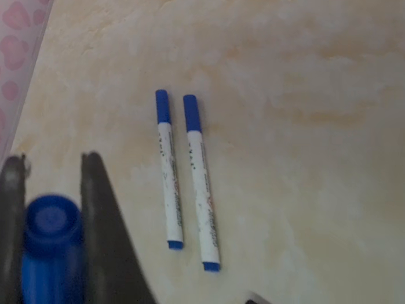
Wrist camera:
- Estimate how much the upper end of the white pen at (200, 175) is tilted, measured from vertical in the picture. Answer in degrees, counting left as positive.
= 8
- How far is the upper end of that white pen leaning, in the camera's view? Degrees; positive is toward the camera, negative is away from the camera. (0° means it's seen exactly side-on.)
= -15
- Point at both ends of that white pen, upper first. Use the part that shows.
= (189, 94) and (212, 271)
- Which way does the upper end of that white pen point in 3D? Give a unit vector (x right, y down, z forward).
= (-0.07, -0.95, 0.30)
